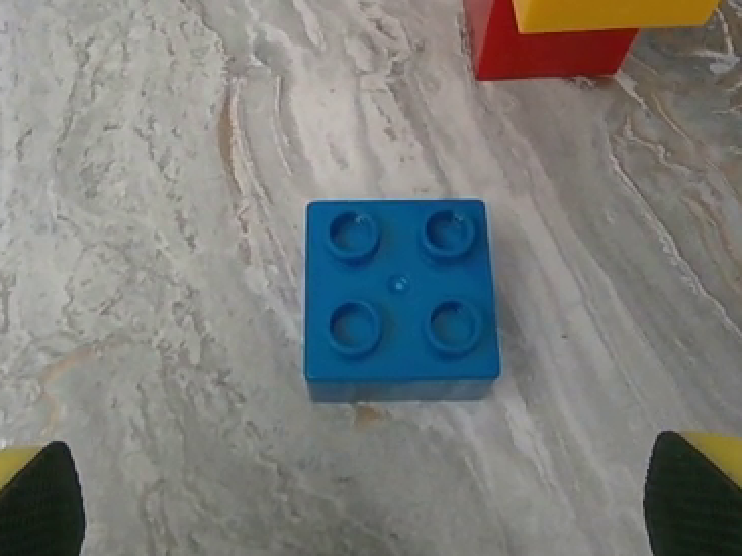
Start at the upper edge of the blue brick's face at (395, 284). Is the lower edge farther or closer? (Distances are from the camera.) Closer.
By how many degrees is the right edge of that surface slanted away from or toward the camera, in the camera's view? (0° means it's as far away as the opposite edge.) Away by 4°.
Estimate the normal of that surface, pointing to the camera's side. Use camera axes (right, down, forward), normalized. [0.04, -0.27, -0.96]
